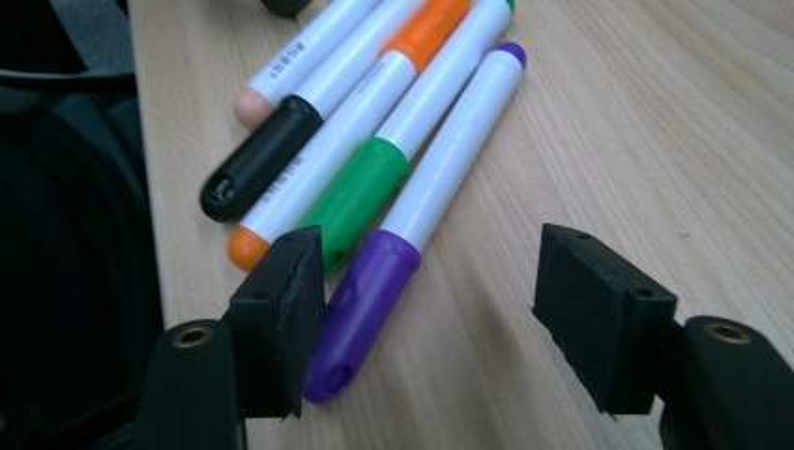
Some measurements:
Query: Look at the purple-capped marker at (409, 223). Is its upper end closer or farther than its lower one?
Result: farther
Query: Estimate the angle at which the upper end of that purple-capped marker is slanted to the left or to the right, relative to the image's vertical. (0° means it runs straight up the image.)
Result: to the right by 30 degrees
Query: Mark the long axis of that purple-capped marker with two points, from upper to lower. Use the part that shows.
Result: (513, 42) and (308, 400)
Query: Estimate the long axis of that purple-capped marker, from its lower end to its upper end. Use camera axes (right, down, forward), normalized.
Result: [0.47, -0.80, 0.39]
